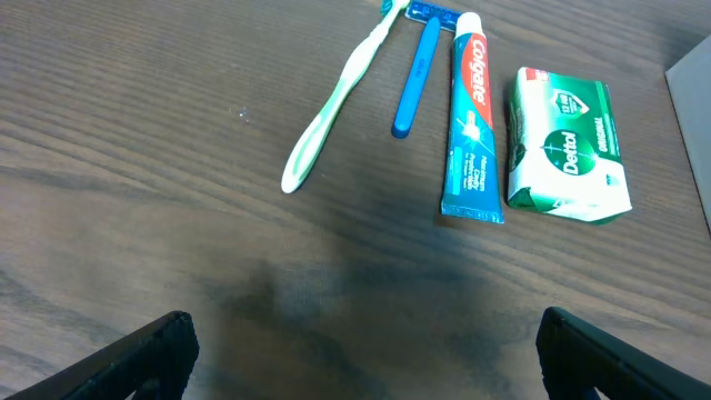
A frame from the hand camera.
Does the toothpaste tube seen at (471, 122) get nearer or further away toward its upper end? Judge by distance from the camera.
Further away.
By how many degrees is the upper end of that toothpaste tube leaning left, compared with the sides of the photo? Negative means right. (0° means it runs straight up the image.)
2
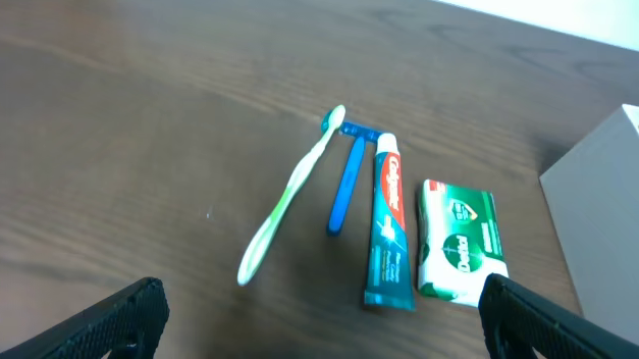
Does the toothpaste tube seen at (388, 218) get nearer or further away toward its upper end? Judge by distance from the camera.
Further away.
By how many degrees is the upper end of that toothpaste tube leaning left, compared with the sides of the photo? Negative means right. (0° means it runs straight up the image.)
1
